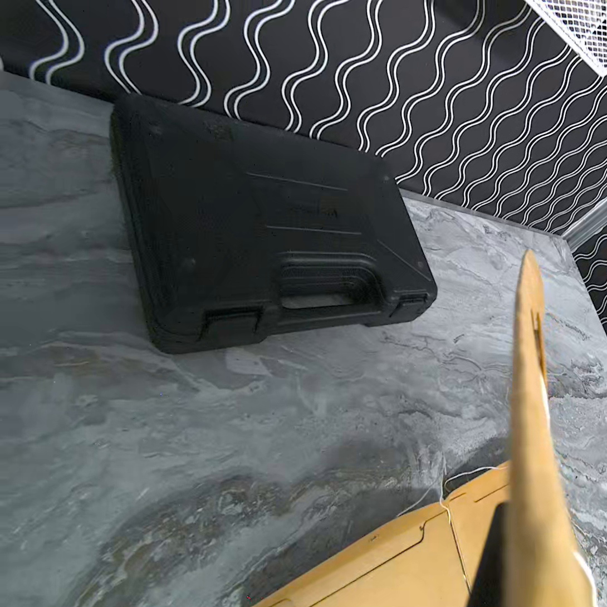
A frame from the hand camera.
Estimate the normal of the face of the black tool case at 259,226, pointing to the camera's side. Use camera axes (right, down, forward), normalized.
x=0.30, y=-0.46, z=-0.84
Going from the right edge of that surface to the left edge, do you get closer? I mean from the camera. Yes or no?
yes
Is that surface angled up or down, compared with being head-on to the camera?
up
